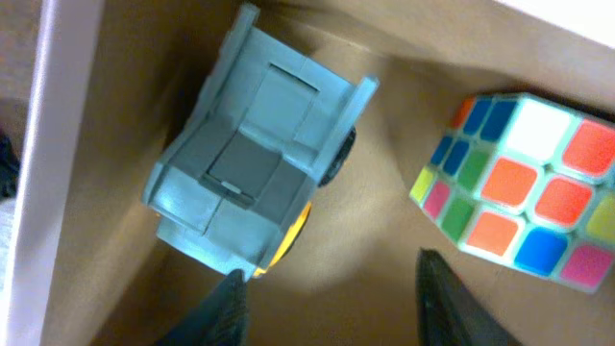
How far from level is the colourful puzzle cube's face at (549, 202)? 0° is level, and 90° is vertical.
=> 1 degree
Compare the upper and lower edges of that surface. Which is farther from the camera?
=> lower
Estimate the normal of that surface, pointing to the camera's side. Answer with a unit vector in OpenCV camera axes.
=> x=-0.06, y=0.20, z=-0.98
